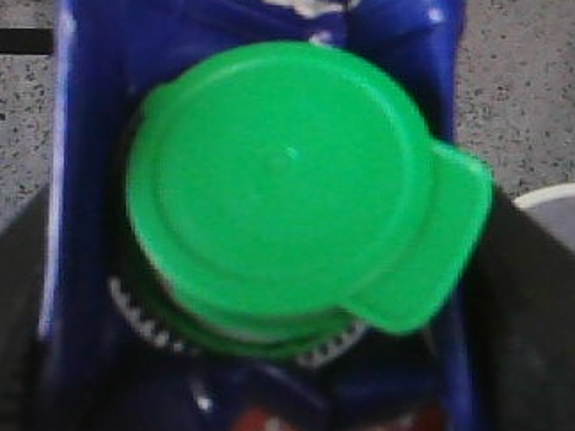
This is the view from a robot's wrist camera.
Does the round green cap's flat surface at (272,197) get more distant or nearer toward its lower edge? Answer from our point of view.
Nearer.
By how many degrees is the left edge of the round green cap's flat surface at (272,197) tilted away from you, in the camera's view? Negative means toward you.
1
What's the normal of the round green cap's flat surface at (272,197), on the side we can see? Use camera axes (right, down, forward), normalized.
[-0.01, -0.15, -0.99]
